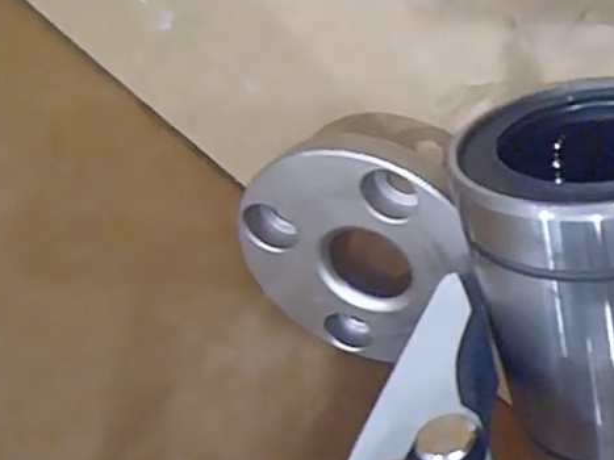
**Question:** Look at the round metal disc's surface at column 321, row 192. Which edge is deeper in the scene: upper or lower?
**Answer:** The lower edge

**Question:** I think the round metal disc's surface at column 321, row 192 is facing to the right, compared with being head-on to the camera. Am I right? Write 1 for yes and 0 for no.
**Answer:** 0

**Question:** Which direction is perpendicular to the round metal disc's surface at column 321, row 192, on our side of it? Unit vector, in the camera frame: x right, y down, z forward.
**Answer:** [-0.48, 0.52, -0.71]

